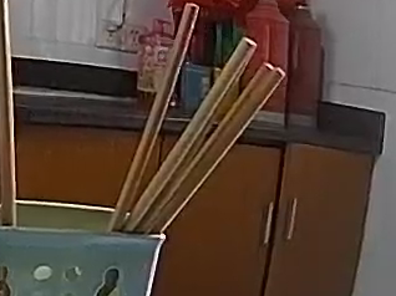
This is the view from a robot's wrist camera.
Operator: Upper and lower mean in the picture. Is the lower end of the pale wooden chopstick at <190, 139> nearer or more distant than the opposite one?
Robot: more distant
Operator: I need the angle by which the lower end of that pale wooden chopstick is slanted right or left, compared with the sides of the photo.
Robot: 34 deg left
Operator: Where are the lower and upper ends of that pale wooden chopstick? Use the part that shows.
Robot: <123, 234> and <254, 42>
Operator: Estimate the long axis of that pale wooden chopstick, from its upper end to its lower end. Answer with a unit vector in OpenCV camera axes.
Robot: (-0.58, 0.78, 0.25)
